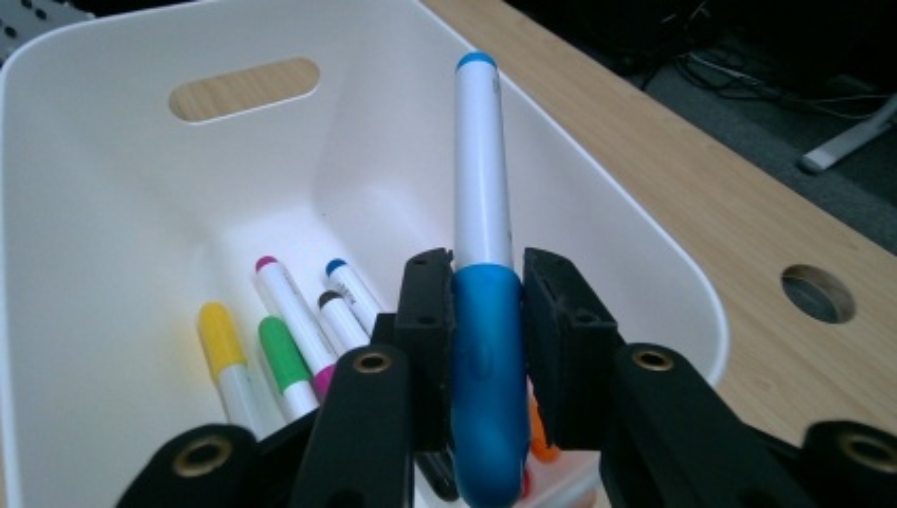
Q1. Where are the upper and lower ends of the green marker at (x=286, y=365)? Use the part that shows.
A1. (x=266, y=317) and (x=307, y=413)

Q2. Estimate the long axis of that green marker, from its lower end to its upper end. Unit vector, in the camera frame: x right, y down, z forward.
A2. [-0.52, -0.70, 0.50]

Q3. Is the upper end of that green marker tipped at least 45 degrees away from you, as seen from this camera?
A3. No.

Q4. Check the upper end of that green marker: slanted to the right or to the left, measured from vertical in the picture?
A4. To the left.

